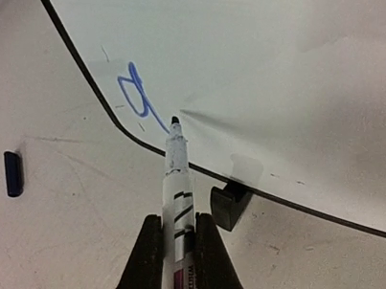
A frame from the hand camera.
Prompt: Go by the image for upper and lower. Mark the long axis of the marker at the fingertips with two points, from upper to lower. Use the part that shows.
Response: <177, 117> and <179, 288>

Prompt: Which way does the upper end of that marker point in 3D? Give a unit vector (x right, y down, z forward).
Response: [-0.04, -0.65, 0.76]

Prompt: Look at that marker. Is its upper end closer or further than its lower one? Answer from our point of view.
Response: further

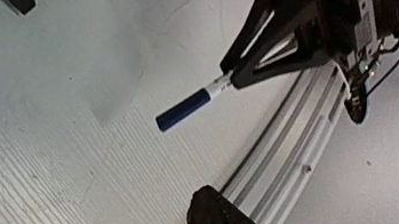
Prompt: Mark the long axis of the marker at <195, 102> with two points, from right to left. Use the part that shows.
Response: <232, 76> and <158, 126>

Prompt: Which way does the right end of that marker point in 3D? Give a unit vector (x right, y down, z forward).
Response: [0.83, -0.54, 0.10]

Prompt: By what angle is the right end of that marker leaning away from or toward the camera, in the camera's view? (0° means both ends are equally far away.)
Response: 6 degrees away

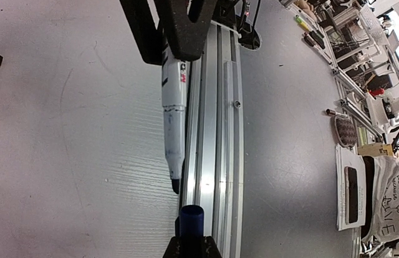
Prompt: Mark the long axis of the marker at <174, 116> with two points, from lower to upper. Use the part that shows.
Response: <176, 193> and <173, 39>

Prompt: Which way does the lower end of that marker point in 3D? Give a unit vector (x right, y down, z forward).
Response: [0.02, 1.00, 0.05]

